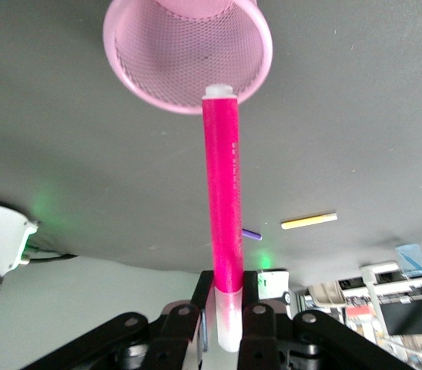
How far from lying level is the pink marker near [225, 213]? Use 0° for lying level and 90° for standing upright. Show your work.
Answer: Ends: upper [219, 85]; lower [232, 351]
Axis, lower to upper (right, down, forward): (-0.06, -0.96, -0.27)
Up: (0.03, 0.89, -0.45)
Result: 47°
